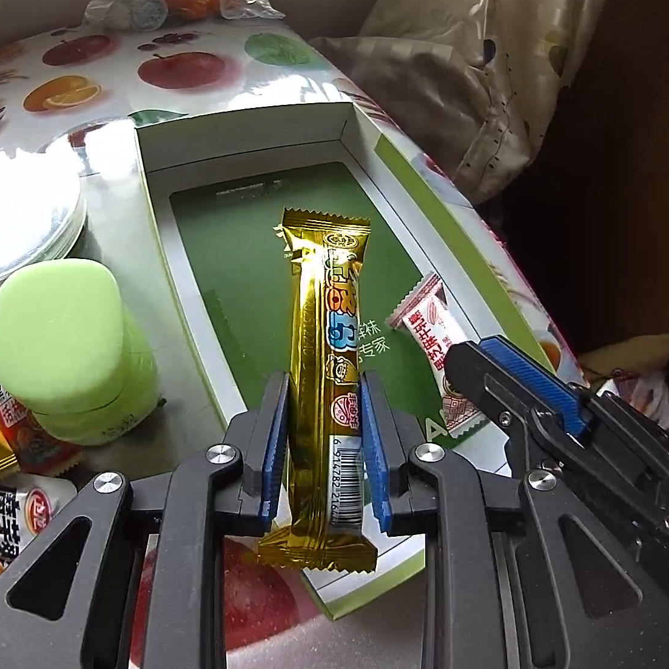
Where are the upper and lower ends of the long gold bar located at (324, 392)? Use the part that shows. (322, 208) and (326, 574)
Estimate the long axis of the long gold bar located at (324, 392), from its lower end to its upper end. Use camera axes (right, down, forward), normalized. x=-0.02, y=-0.95, z=0.32
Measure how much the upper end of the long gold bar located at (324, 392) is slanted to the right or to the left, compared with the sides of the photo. 1 deg to the left
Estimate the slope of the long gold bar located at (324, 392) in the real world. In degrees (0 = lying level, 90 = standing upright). 6 deg
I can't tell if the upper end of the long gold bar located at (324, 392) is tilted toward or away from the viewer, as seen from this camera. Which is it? away from the viewer
